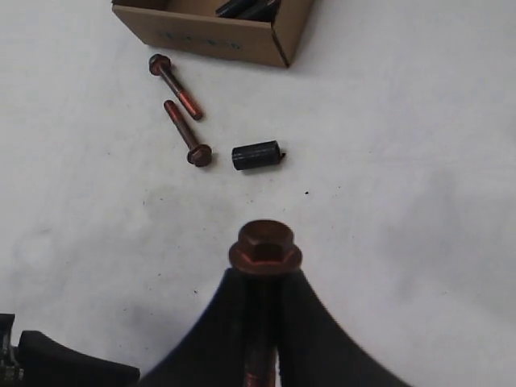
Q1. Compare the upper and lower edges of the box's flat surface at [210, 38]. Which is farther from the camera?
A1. the lower edge

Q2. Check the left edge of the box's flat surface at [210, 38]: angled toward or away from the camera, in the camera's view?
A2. away from the camera

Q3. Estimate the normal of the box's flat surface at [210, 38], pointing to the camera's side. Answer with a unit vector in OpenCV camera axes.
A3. [-0.33, 0.94, -0.12]

